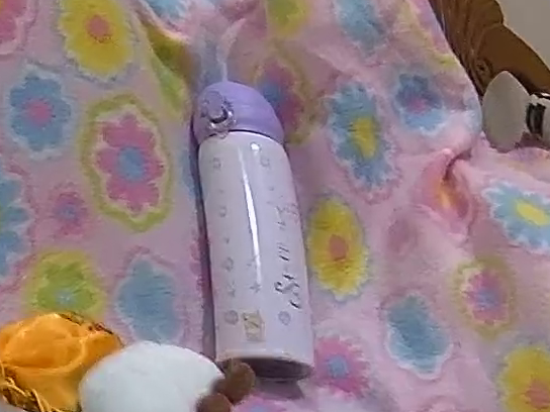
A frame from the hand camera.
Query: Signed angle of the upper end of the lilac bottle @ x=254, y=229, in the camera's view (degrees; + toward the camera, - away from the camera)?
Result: -27
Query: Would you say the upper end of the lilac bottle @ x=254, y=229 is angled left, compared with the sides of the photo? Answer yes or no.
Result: yes
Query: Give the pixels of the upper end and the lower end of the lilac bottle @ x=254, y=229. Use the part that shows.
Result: x=226, y=82 and x=268, y=378
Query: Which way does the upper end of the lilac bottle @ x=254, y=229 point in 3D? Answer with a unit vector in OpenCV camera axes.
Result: [-0.07, -0.88, 0.46]
